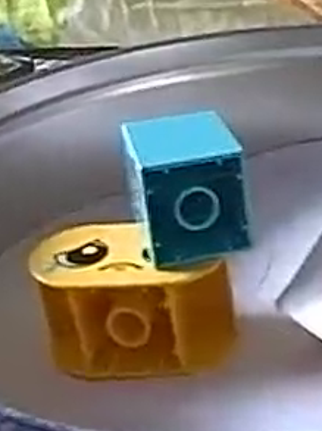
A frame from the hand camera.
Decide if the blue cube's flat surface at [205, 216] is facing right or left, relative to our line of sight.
Right
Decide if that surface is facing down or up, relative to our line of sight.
Down
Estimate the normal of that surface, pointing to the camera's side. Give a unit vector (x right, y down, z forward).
x=0.17, y=0.34, z=-0.93
